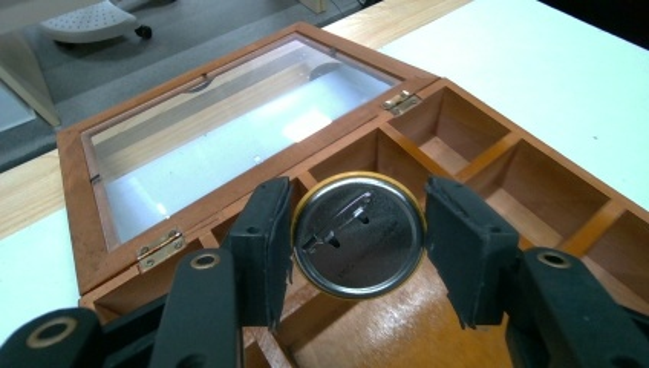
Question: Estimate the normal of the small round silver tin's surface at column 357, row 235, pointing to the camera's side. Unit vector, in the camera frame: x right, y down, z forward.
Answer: (-0.03, 0.08, -1.00)

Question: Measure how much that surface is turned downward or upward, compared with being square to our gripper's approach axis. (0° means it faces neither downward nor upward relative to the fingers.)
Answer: Up by 13°.

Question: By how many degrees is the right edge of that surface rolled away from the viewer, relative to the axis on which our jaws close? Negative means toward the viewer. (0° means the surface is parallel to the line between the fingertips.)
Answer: -2

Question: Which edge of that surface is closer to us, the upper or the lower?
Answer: Upper.

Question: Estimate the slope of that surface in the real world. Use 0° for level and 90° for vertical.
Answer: 39°.

